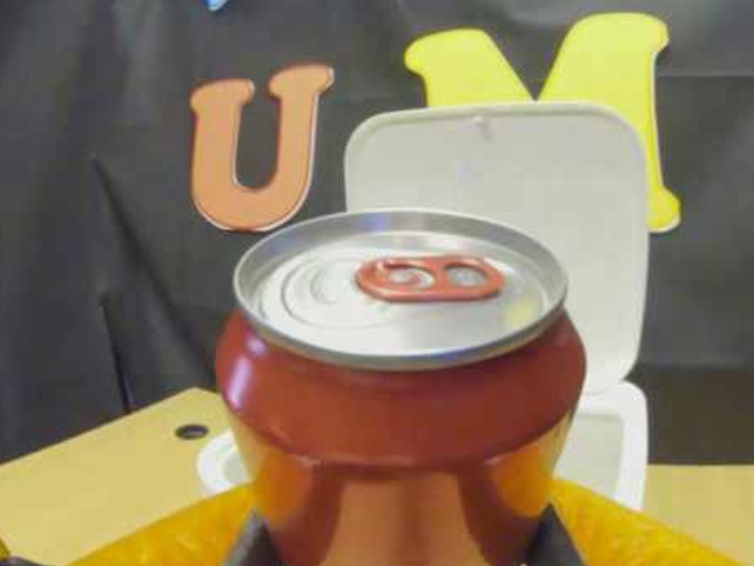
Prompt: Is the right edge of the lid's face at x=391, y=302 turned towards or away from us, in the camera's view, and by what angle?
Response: 1 degree away from us

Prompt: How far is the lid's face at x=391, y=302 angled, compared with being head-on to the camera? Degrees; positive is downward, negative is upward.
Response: -54

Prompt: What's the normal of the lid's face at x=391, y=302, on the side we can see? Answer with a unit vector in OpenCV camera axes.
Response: x=-0.01, y=-0.83, z=-0.55

